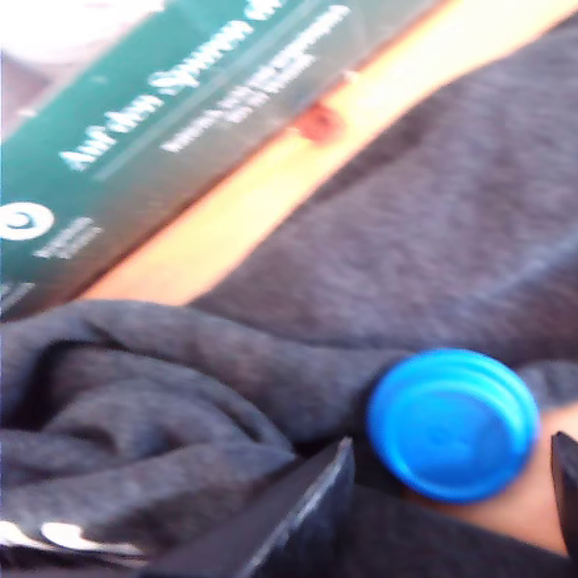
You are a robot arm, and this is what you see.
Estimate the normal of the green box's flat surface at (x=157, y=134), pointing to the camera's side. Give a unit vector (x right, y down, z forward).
x=0.42, y=0.77, z=-0.47
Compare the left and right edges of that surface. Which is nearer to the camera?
The left edge.
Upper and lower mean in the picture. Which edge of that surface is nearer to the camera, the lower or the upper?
The upper edge.
